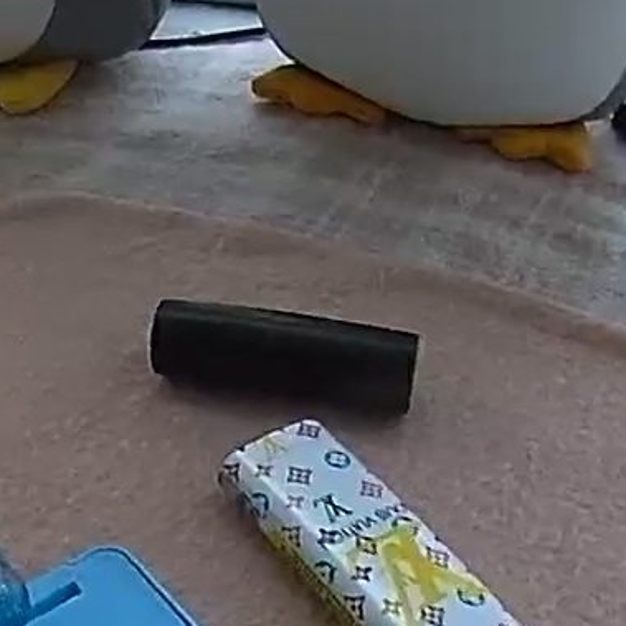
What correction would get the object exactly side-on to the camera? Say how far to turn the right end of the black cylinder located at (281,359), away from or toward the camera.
Turn it 9° away from the camera.

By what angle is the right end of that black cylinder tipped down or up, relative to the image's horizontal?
9° down.

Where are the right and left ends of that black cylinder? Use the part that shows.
(414,384) and (147,341)

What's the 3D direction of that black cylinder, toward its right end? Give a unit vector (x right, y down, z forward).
(0.98, 0.14, -0.13)

